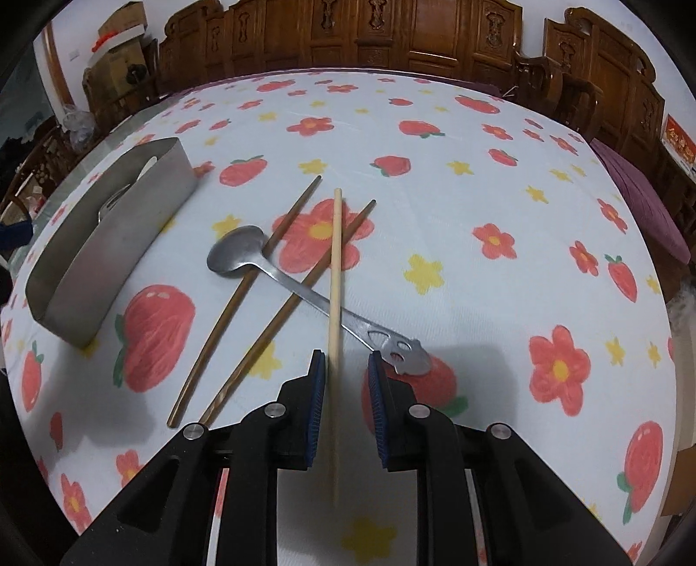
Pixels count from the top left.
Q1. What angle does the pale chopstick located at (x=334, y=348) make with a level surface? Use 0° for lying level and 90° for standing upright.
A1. 2 deg.

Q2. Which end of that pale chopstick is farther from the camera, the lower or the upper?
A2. Upper.

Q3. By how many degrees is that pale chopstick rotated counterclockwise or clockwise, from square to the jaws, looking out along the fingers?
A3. 0 deg.

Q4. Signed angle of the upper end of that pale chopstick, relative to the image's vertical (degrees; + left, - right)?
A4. -1

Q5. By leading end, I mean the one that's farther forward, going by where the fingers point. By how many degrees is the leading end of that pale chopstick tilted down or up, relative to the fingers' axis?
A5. 47 deg up.

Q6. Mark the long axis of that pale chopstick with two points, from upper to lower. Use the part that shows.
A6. (x=338, y=188) and (x=334, y=506)

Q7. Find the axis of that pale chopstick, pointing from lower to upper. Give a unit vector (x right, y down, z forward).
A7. [-0.01, -0.86, 0.51]

